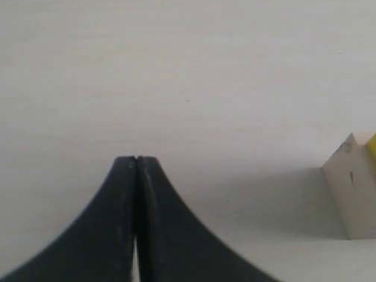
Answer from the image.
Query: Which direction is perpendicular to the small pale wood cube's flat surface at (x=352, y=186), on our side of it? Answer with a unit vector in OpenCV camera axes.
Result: [-0.99, 0.07, -0.13]
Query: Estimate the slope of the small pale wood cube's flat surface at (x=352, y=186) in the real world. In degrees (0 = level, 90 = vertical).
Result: 89°
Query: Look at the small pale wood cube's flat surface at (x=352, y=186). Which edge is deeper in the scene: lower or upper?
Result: lower
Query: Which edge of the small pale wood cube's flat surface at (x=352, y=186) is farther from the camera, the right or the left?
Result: left
